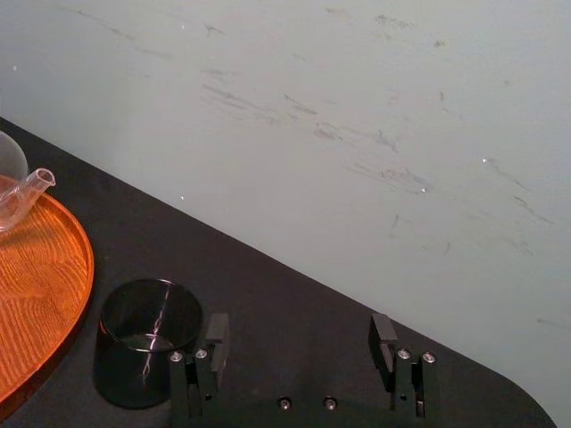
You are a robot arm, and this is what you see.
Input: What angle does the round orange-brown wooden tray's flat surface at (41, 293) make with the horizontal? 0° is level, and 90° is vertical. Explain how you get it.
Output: Normal (right, down, forward): x=0.33, y=-0.84, z=-0.43
Up: x=0.35, y=-0.85, z=-0.40
Result: 2 deg
